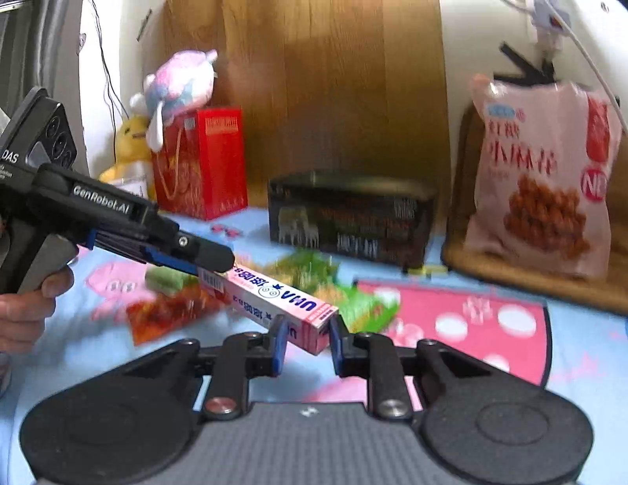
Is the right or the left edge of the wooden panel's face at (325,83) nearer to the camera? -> right
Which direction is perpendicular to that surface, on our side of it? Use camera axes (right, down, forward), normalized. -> [-0.51, 0.38, -0.77]
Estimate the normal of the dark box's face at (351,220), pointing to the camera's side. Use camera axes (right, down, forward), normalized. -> [-0.47, 0.29, -0.83]
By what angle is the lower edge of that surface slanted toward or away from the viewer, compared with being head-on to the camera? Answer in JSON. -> {"direction": "away", "degrees": 14}
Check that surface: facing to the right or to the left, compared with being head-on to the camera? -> left
